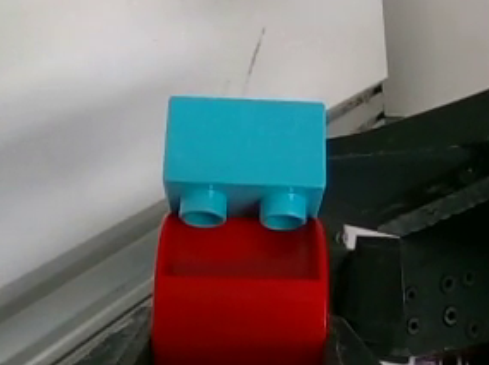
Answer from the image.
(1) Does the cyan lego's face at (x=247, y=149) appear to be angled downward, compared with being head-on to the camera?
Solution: No.
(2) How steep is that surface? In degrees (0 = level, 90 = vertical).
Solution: 60°.
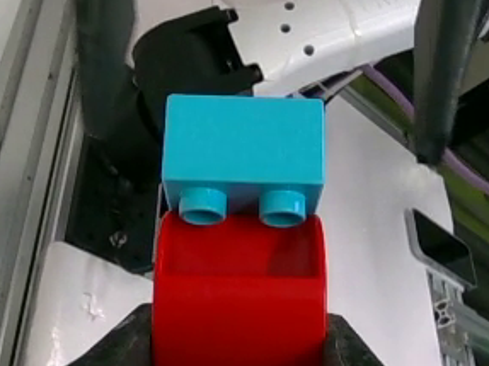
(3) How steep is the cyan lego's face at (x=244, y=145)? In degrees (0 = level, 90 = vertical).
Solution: 49°.
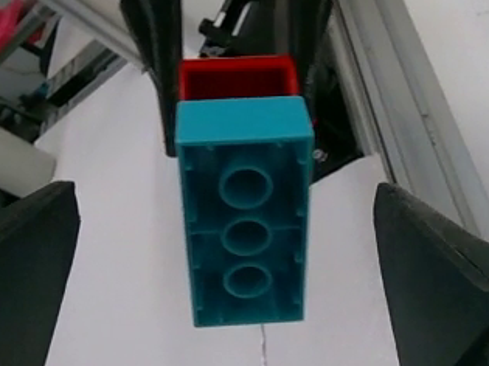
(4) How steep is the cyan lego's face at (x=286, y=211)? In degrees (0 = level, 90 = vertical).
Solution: 73°.
